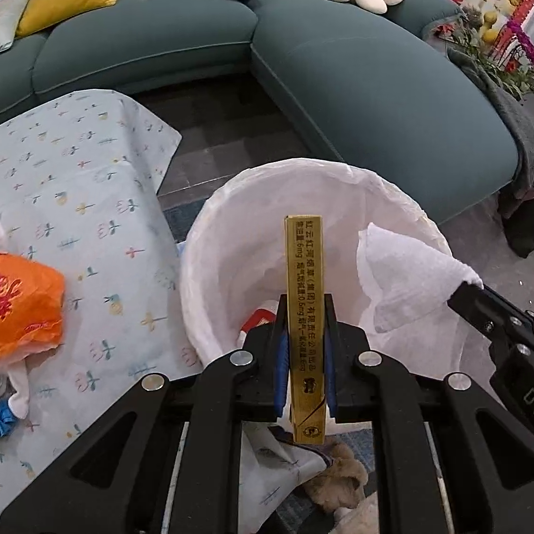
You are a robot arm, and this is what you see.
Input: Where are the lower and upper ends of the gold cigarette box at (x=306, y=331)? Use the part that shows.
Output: (x=309, y=446) and (x=303, y=215)
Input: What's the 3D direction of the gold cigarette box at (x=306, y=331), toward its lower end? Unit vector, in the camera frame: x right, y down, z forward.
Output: [0.03, 0.99, 0.14]
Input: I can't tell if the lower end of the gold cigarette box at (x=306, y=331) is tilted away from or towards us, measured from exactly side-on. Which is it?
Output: Away.
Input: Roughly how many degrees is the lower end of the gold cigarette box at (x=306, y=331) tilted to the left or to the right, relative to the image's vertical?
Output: Right by 1°.
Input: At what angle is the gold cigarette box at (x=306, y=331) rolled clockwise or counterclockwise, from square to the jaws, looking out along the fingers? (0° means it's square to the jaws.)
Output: CCW by 2°.
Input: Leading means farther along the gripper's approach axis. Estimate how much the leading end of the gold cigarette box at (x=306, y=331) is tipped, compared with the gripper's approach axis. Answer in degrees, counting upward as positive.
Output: 75
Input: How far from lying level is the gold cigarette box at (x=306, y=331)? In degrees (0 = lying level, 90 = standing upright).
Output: 33°.
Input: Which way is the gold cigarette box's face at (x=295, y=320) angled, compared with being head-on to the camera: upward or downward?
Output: Down.
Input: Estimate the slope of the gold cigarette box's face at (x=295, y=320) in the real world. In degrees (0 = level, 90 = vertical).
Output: 35°.
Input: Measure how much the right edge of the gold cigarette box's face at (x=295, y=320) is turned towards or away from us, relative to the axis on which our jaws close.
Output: Away by 4°.
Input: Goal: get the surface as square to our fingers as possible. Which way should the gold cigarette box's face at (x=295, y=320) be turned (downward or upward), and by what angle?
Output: Turn it down by 15°.
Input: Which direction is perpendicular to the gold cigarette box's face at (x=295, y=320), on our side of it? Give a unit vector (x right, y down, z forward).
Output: [-0.04, 0.15, -0.99]
